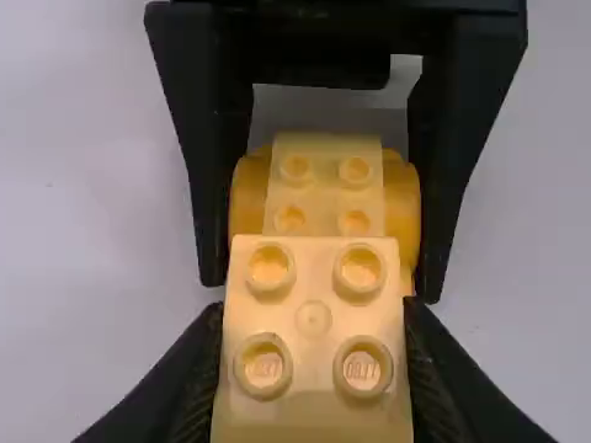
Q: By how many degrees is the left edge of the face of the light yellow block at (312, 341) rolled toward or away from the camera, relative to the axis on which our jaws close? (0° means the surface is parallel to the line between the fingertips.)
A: 0°.
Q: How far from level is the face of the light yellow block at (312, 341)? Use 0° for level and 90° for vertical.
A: 3°.
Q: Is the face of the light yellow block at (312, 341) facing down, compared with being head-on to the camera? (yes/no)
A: No.
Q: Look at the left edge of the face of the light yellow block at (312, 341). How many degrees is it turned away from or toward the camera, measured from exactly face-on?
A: 1° away.
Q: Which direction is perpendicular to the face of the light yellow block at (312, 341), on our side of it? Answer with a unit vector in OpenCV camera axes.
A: [-0.04, -0.41, -0.91]
